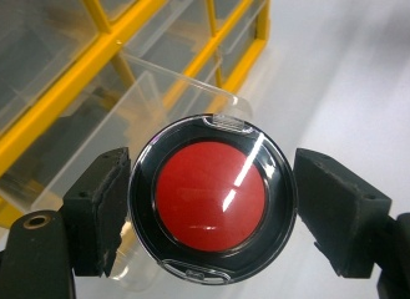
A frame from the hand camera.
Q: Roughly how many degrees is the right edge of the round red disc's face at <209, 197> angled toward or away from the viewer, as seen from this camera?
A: away by 5°
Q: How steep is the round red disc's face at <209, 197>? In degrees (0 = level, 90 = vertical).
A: 17°
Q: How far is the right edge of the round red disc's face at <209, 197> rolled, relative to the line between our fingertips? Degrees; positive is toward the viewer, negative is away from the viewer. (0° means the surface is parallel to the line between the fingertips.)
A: 0
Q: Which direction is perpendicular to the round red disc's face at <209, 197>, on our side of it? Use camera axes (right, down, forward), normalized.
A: x=0.06, y=-0.26, z=-0.96
